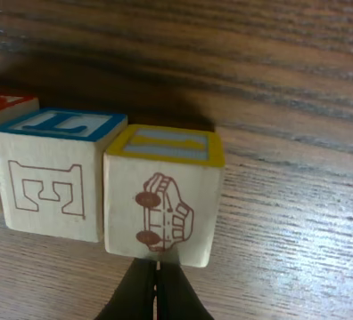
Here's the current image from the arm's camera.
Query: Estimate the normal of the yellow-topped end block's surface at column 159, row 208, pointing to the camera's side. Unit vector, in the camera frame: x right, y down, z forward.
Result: [-0.07, 0.34, -0.94]
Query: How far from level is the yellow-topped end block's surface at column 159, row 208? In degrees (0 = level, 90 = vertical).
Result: 2 degrees
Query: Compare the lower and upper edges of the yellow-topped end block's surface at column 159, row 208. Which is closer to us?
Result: upper
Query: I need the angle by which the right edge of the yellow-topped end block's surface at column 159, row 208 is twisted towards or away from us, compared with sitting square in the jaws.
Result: 8 degrees towards
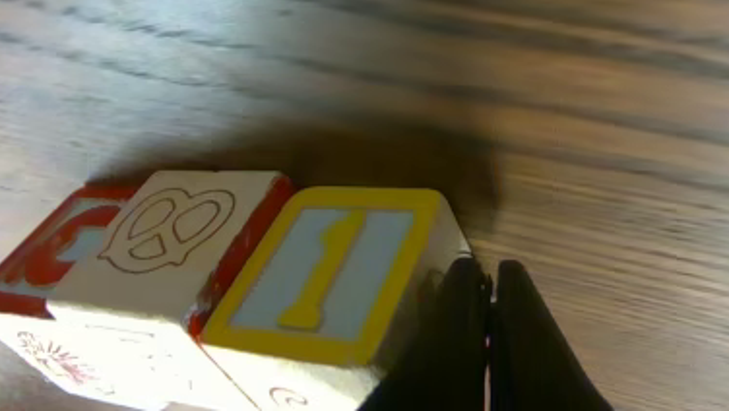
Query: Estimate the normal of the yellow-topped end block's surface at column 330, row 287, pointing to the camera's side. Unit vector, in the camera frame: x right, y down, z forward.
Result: [-0.40, -0.63, -0.66]
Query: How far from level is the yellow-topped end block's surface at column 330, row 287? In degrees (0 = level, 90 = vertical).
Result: 87 degrees
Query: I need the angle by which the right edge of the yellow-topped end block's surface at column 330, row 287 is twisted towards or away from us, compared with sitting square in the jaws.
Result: 17 degrees towards
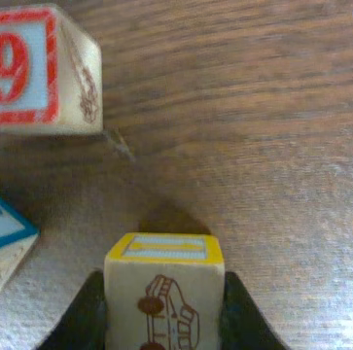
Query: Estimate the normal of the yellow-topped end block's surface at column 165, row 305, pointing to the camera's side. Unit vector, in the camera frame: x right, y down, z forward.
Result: [-0.02, 0.02, -1.00]
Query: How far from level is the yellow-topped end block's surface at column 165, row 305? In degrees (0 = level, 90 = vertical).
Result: 6 degrees
